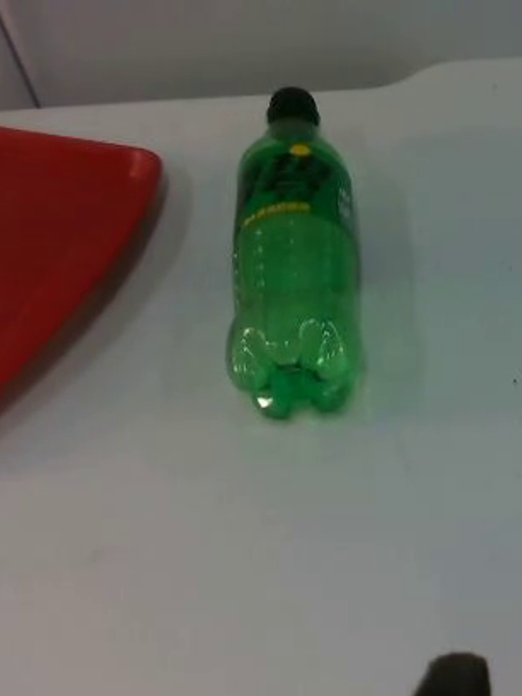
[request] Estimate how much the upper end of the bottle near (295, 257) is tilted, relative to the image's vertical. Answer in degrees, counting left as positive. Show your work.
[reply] Ends: upper (293, 87); lower (296, 417)
Result: 1
